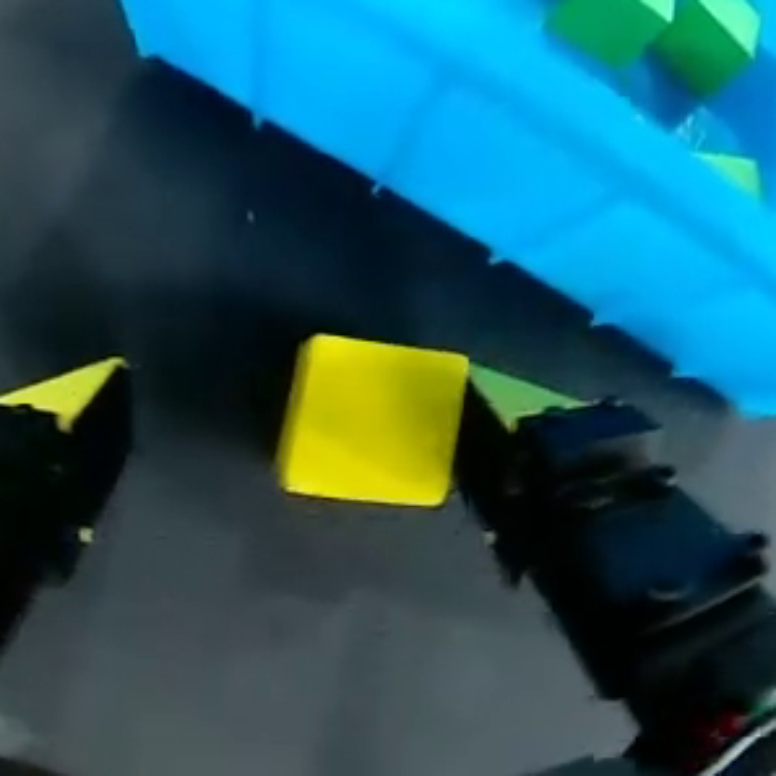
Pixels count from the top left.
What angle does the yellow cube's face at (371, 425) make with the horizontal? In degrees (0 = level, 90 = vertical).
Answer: 2 deg
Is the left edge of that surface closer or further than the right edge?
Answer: closer
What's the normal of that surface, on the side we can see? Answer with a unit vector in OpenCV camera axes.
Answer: [0.24, 0.04, -0.97]
